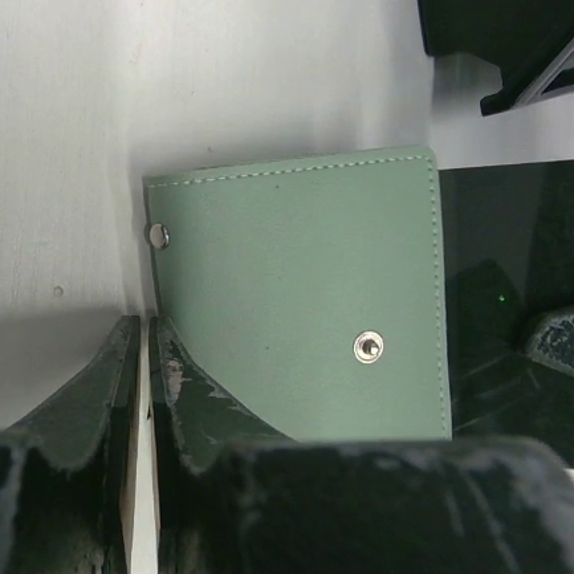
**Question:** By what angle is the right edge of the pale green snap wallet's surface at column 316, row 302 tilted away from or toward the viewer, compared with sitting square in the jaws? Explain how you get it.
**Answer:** Normal (right, down, forward): [0.33, 0.13, -0.94]
Line between the fingertips: [0.97, -0.01, 0.23]
Result: away from the viewer by 6°

